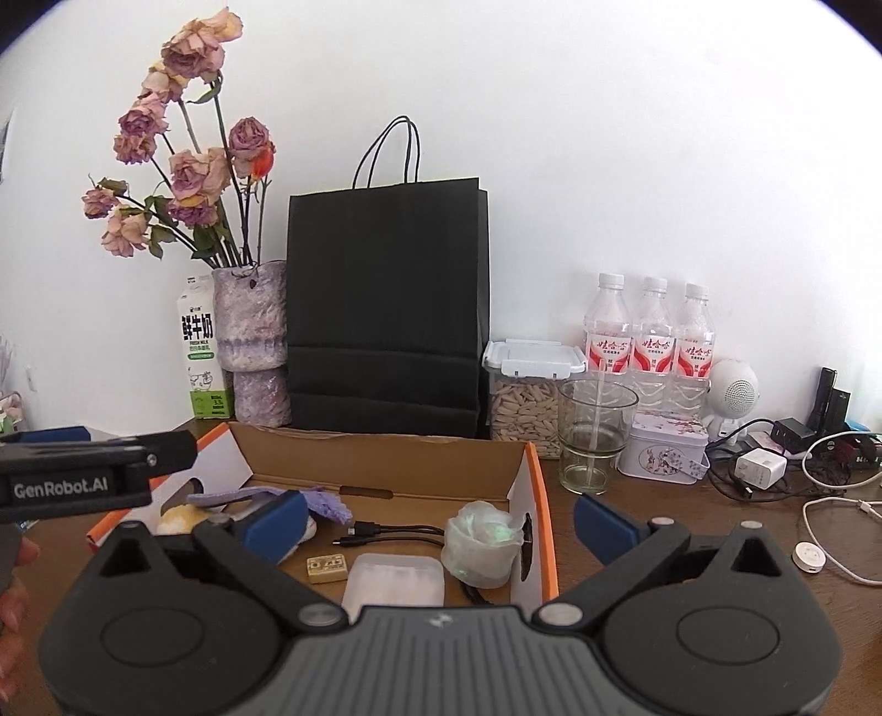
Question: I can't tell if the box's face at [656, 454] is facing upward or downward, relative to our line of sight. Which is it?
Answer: down

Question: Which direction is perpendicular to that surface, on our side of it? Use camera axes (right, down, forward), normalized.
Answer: x=-0.38, y=0.20, z=-0.90

